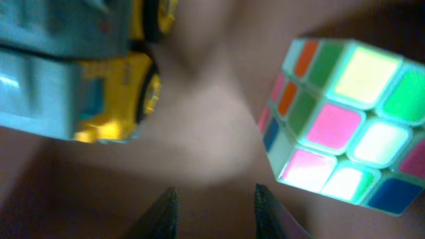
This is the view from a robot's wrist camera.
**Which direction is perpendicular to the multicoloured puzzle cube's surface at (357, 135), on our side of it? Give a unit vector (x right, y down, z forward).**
[-0.01, 0.40, -0.91]

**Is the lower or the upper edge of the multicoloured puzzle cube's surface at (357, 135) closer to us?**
the upper edge

